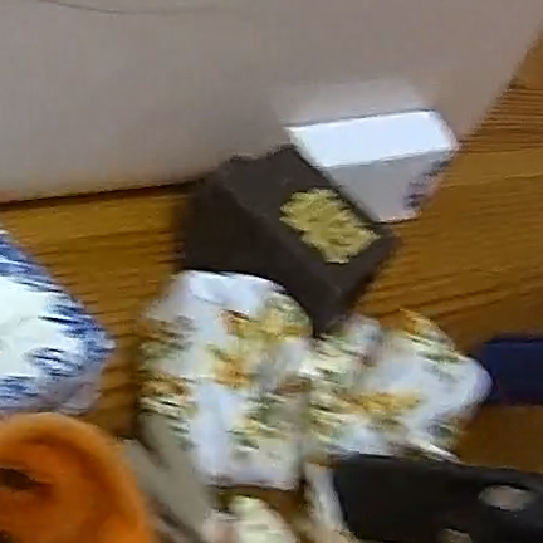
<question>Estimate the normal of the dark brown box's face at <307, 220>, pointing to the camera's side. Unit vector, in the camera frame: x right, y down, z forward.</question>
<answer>[0.33, -0.69, -0.64]</answer>
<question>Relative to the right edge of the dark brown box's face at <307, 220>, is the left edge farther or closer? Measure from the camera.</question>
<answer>closer</answer>
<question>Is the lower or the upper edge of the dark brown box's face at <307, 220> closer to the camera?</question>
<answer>the lower edge</answer>
